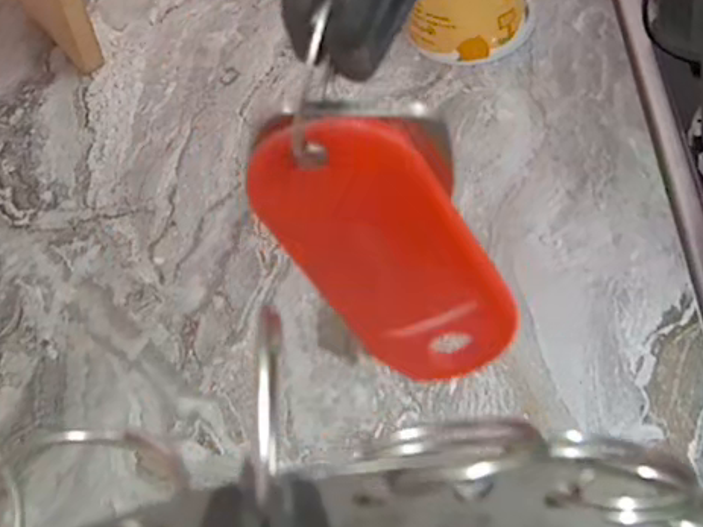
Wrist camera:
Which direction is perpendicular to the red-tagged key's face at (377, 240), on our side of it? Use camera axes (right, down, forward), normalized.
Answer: [-0.01, 0.74, -0.67]
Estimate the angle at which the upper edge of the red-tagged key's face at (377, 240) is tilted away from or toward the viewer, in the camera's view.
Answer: toward the viewer by 47°
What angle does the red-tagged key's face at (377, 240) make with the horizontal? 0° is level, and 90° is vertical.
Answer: 87°
